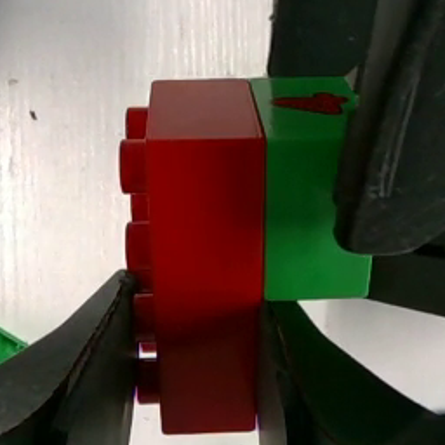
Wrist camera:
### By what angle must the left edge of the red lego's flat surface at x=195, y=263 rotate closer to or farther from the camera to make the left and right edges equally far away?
turn it closer to the camera by 2°

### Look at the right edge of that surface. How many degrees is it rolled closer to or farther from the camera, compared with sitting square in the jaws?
farther by 1°

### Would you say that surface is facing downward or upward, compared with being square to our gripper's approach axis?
up

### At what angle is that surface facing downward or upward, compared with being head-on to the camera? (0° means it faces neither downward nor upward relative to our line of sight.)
down by 30°

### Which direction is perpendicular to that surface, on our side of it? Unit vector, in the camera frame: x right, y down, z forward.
x=0.00, y=0.45, z=-0.89

